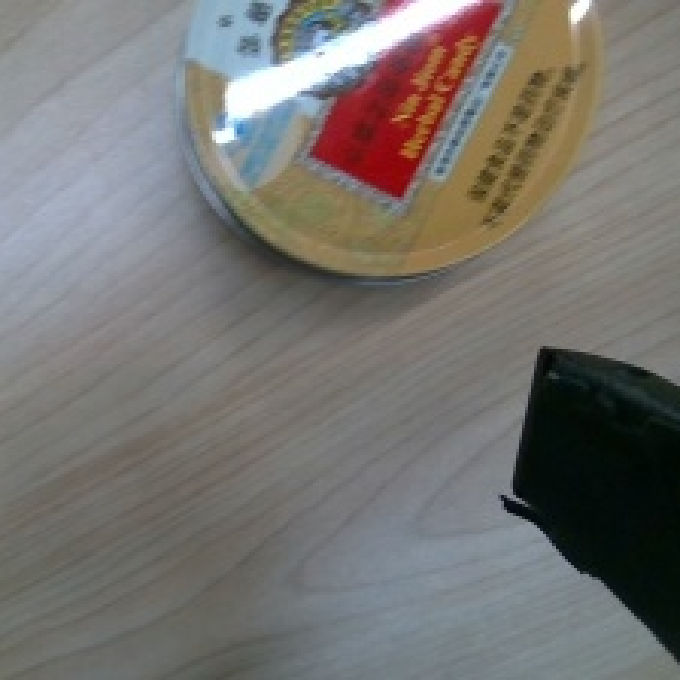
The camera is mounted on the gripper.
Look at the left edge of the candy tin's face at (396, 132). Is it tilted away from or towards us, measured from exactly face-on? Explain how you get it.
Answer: Normal (right, down, forward): x=0.20, y=0.04, z=-0.98
Result: Towards
